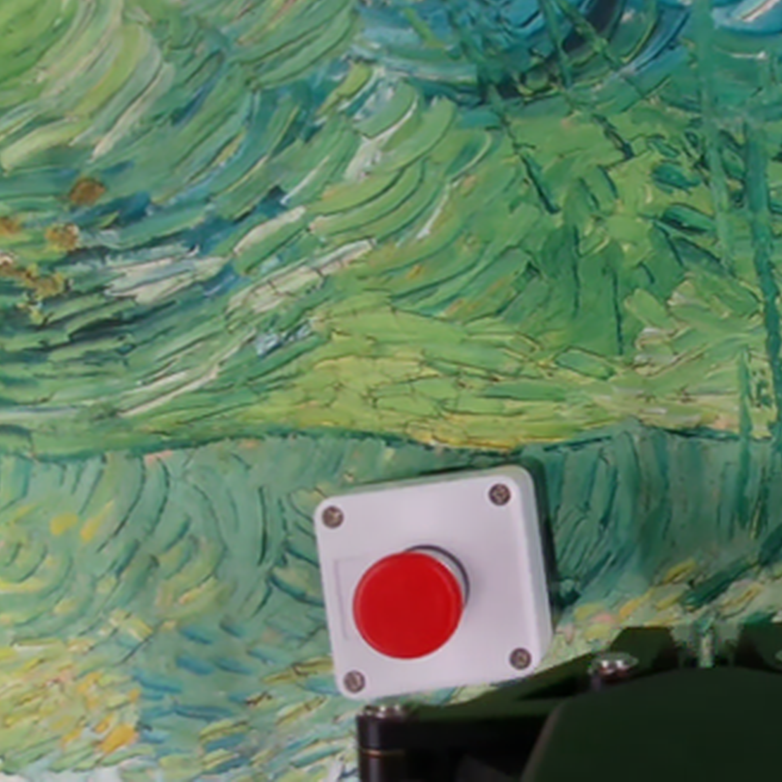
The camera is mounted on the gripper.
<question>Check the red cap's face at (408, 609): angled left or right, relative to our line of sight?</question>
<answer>left</answer>
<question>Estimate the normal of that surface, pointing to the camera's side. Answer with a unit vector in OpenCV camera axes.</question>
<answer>[-0.22, -0.02, -0.98]</answer>
